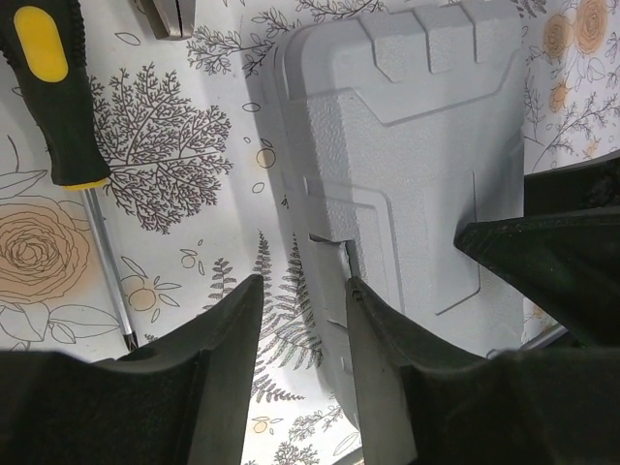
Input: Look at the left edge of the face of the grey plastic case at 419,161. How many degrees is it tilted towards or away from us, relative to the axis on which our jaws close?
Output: Towards us by 28°
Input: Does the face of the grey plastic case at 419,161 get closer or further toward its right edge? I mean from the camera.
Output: Further
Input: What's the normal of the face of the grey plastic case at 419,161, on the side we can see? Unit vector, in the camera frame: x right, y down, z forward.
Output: [0.47, 0.22, -0.86]
